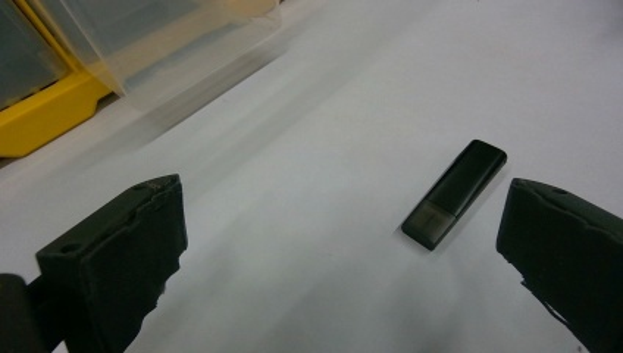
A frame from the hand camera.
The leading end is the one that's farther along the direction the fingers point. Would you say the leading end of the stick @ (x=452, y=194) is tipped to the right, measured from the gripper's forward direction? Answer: Yes.
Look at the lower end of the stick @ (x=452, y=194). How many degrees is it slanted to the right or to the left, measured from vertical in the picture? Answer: 39° left.
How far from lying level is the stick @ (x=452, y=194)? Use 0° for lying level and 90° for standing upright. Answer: 0°.
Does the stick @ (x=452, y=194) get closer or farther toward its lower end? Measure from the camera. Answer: Closer.
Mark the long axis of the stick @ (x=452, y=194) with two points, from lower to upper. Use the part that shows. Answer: (x=415, y=241) and (x=492, y=144)
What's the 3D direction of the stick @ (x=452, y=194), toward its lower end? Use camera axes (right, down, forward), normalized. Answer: (-0.69, 0.62, -0.38)
